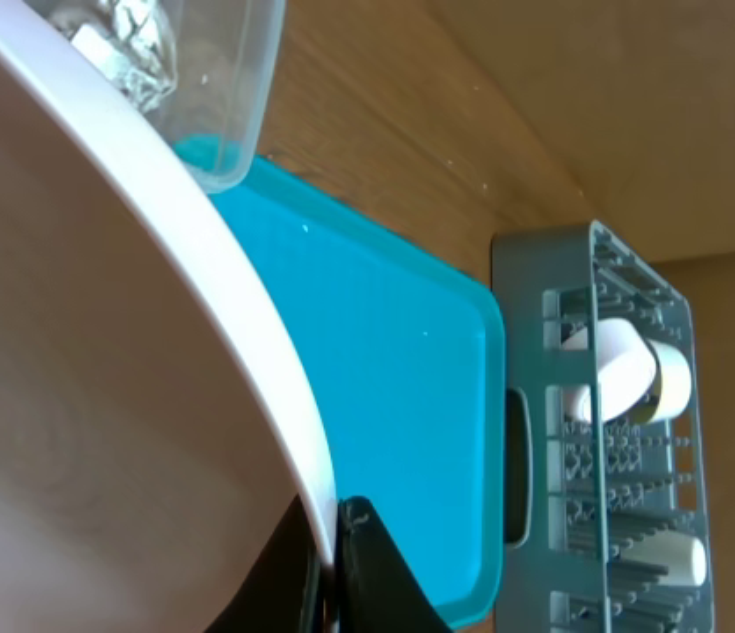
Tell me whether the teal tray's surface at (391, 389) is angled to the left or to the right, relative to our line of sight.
right

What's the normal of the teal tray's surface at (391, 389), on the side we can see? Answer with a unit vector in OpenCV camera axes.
[0.79, -0.09, -0.61]

